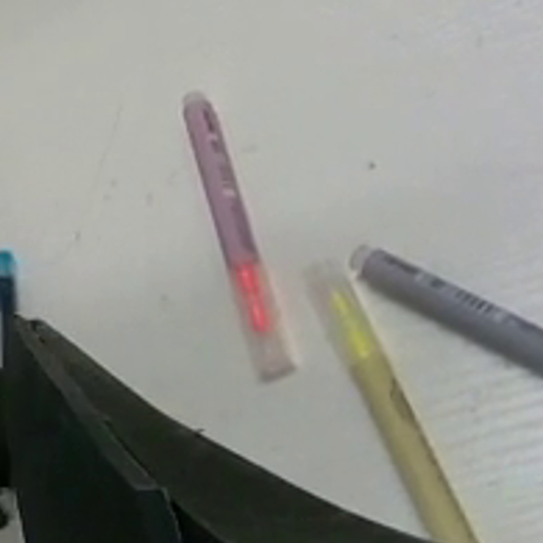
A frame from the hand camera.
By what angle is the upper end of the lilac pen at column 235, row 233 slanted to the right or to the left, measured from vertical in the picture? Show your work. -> Ends: upper column 193, row 92; lower column 277, row 378
Result: 17° left
